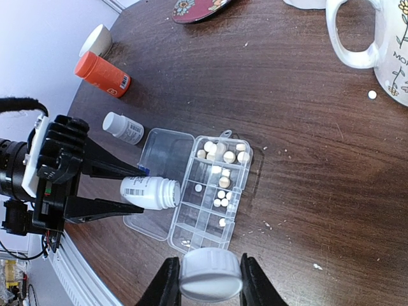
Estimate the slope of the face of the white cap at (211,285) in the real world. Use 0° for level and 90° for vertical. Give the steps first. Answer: Normal (right, down, forward): (0.01, 0.34, -0.94)
Up: (-0.54, -0.28, -0.79)
Result: 50 deg
